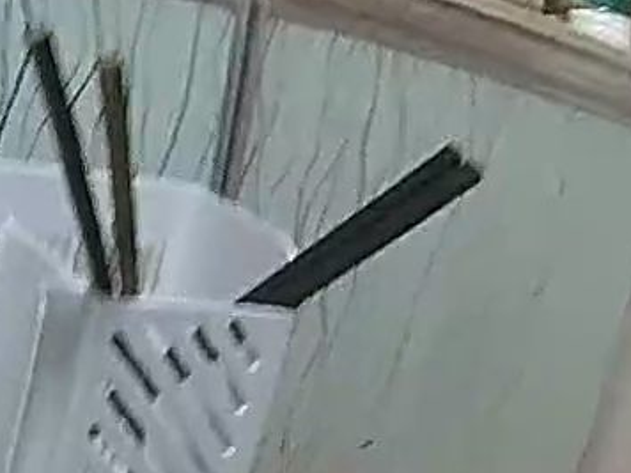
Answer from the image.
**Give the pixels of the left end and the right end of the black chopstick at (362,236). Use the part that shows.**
(249,313) and (473,159)

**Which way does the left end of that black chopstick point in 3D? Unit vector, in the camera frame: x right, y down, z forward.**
x=-0.81, y=0.56, z=0.19

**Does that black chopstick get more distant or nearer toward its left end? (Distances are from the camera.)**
more distant

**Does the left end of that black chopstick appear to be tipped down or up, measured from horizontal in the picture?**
down

